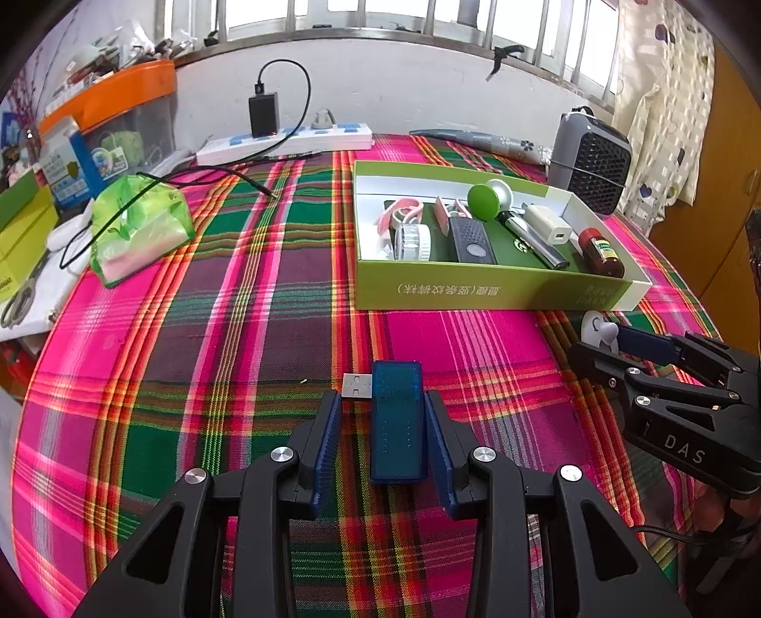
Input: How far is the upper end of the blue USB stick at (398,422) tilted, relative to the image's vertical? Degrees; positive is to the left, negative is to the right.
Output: -2
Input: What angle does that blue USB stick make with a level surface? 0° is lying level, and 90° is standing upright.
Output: 7 degrees
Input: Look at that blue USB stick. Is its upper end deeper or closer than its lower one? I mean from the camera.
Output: deeper
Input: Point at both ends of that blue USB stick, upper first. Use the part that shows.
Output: (400,361) and (395,483)
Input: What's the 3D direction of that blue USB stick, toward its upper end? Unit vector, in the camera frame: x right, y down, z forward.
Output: [0.05, -0.82, 0.58]
